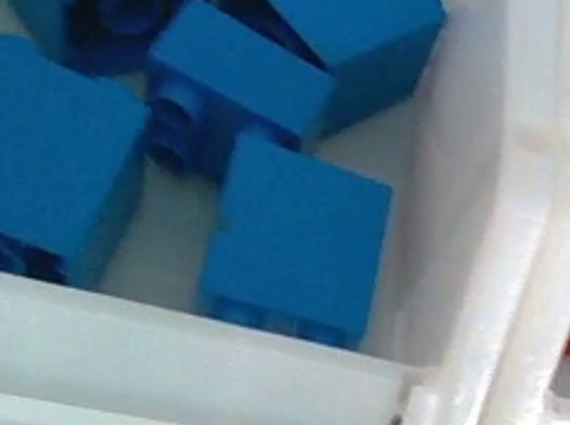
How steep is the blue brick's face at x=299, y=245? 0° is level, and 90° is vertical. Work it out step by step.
Normal (right, down, forward): (0.18, -0.52, -0.83)
Up: (0.19, -0.53, -0.83)
Result: 1 degree
